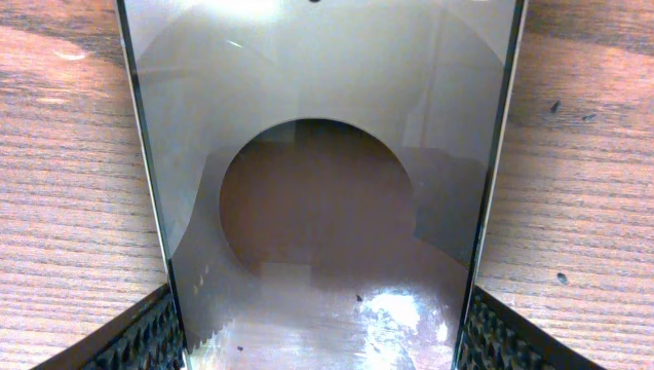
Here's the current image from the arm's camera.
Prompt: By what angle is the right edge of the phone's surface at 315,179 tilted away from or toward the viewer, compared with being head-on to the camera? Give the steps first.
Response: Normal (right, down, forward): (0.00, 0.32, -0.95)
Result: 2 degrees toward the viewer

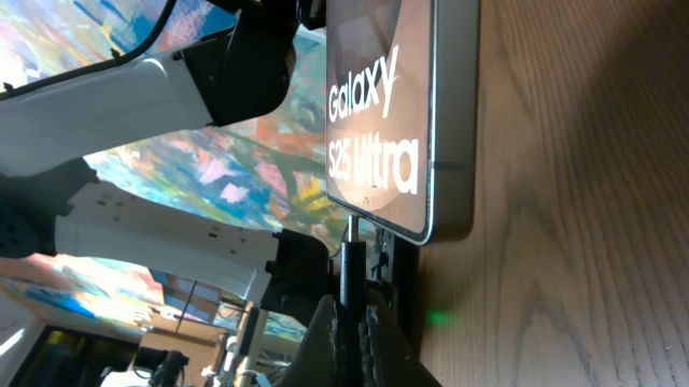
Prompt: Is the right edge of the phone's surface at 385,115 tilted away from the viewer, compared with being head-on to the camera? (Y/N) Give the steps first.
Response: Normal (right, down, forward): (-0.97, 0.01, -0.25)
Result: N

